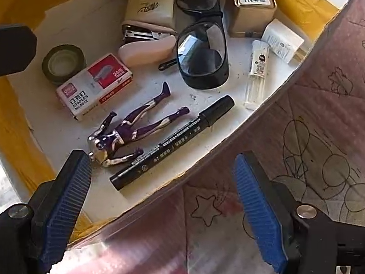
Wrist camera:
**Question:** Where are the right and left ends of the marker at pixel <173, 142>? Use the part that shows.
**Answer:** <231, 98> and <113, 185>

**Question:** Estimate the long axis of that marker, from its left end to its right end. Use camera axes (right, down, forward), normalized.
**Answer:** [0.78, -0.59, 0.21]

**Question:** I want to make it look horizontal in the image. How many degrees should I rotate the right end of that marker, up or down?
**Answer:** turn it down by 36°

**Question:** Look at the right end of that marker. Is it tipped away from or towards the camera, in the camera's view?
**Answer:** away

